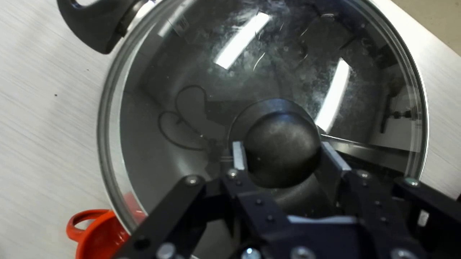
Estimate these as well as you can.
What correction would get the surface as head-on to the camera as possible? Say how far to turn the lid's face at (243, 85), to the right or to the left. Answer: turn it left by 9 degrees
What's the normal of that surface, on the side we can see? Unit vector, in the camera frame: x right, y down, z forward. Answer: x=0.10, y=0.07, z=-0.99
